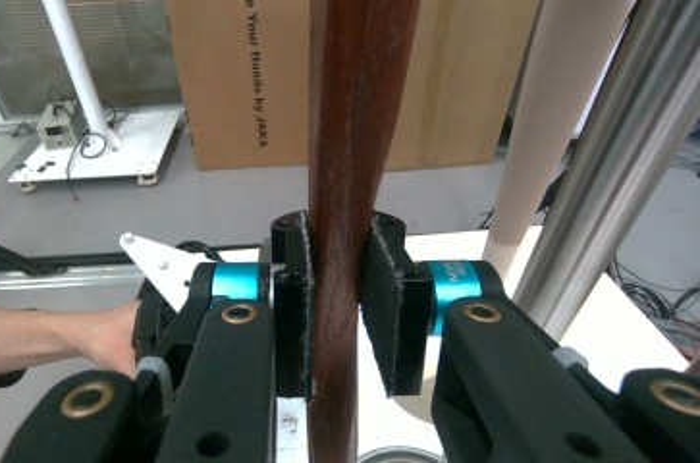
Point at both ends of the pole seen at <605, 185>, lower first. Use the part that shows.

<536, 330> and <696, 0>

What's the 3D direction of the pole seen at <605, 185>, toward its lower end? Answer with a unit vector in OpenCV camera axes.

x=-0.04, y=0.79, z=0.61

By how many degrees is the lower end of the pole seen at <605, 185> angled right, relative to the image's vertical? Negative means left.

-26

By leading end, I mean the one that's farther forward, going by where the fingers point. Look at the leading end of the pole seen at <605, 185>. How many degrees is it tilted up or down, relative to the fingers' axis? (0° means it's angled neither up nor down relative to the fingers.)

Down by 71°

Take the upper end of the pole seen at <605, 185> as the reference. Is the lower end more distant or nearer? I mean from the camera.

More distant

